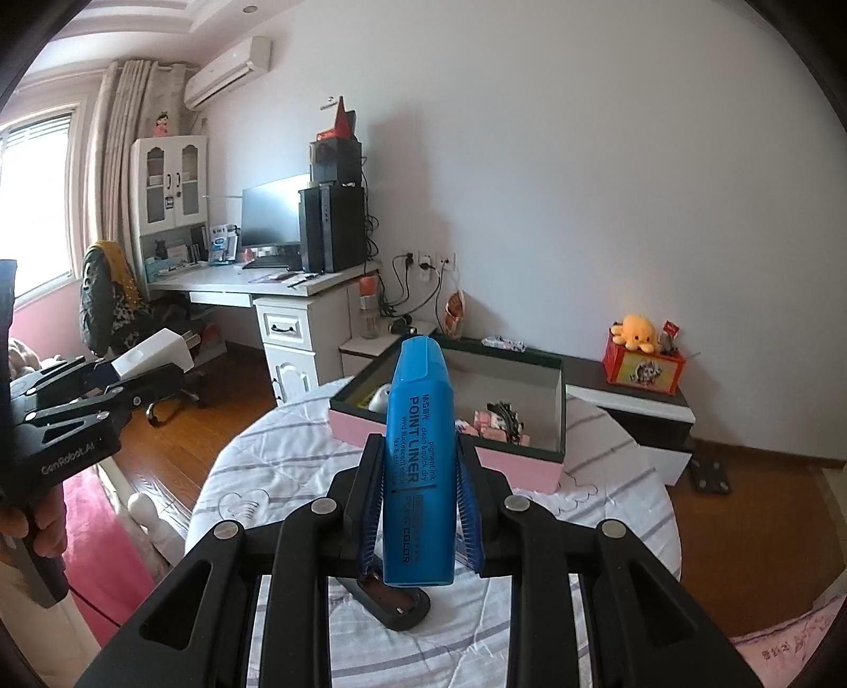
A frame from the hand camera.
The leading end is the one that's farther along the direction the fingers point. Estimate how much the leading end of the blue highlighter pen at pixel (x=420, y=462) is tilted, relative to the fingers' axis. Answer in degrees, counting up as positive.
35

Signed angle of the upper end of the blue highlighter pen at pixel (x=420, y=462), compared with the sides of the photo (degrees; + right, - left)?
1

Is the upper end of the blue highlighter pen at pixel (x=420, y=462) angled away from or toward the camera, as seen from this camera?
away

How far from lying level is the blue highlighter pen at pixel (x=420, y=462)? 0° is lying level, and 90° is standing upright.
22°

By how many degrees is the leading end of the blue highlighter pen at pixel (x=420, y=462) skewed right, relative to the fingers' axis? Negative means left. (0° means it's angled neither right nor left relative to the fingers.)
1

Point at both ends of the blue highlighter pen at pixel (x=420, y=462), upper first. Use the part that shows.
(x=421, y=336) and (x=418, y=587)

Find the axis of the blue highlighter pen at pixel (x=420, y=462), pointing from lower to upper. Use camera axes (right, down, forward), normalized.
x=0.00, y=-0.72, z=0.69

